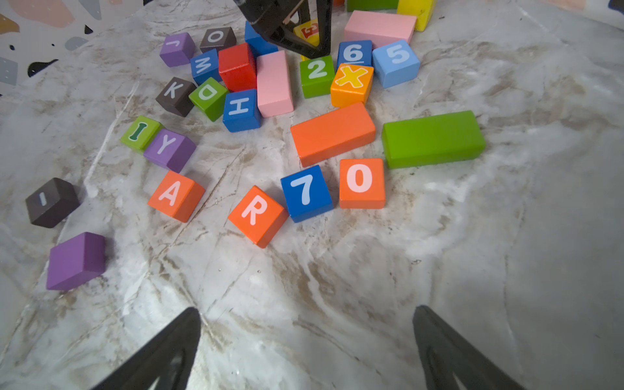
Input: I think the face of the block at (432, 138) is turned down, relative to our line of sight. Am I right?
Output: No.
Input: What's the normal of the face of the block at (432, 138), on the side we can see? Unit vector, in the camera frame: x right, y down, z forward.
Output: [-0.14, -0.37, -0.92]
